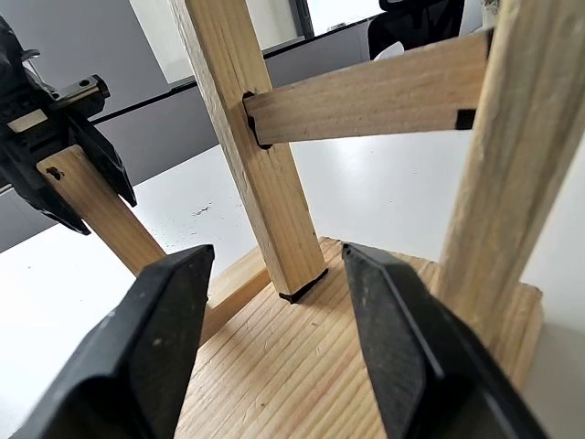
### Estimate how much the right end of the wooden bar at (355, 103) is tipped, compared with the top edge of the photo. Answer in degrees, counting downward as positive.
-10

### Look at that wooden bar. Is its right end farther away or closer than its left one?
Closer

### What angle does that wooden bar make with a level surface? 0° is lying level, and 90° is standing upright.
0 degrees

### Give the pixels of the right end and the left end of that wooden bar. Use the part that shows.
(488, 79) and (248, 123)

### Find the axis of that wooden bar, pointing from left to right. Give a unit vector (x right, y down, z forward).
[0.64, 0.17, -0.75]

